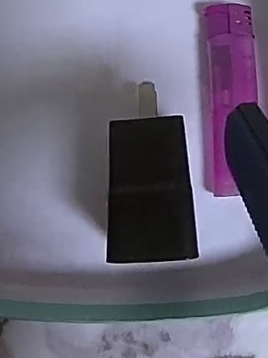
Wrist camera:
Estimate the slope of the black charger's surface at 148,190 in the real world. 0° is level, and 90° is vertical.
4°.
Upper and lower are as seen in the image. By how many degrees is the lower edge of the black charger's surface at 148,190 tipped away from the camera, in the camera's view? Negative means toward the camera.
-3
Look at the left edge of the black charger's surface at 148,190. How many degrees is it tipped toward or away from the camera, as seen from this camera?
Away from the camera by 4°.
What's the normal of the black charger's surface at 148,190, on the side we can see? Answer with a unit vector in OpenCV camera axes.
x=-0.10, y=-0.08, z=-0.99
